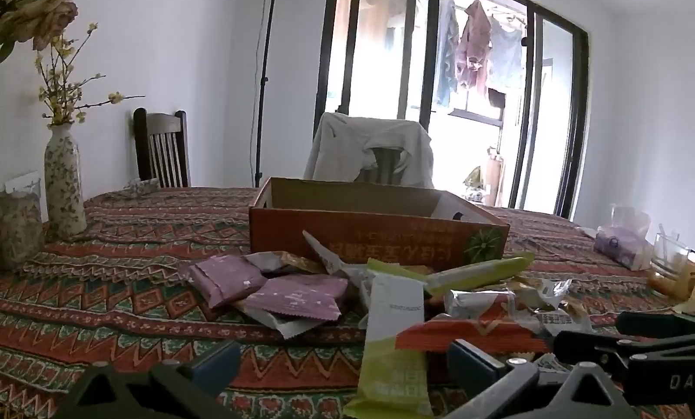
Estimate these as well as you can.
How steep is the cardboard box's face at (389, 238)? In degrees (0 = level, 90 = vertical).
89°

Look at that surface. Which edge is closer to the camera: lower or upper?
upper

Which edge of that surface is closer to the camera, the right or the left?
left

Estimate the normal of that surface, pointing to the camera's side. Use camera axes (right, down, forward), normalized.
(0.13, 0.29, -0.95)

